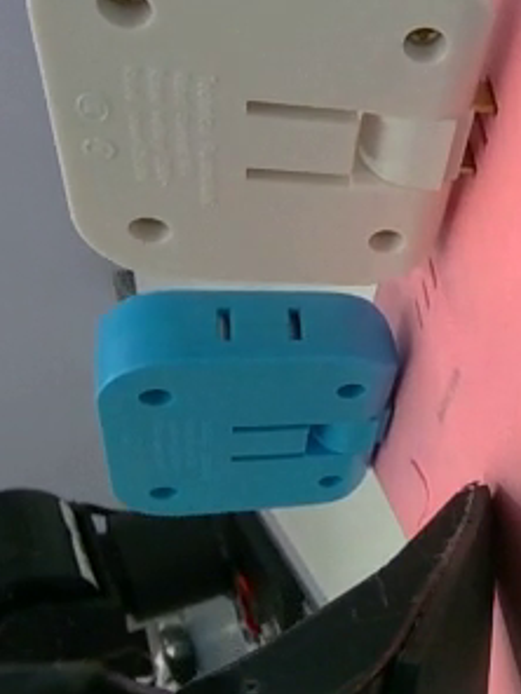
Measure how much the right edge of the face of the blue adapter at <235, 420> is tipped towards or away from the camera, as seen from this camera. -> 7 degrees away
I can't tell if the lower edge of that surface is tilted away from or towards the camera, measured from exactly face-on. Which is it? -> Away
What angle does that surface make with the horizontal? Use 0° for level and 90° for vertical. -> 76 degrees
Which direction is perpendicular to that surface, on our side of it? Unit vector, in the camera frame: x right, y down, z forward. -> [0.08, 0.78, -0.62]
